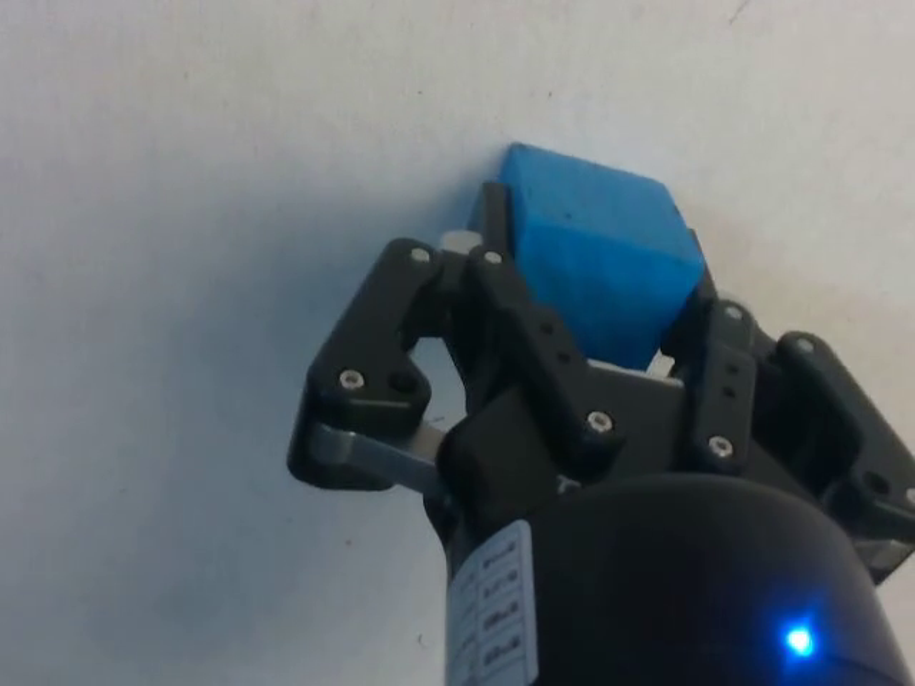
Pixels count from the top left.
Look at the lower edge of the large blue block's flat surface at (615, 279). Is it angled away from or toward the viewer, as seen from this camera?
away
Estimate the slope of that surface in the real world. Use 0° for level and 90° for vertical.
12°
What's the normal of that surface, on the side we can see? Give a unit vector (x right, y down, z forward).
x=-0.09, y=0.70, z=-0.71
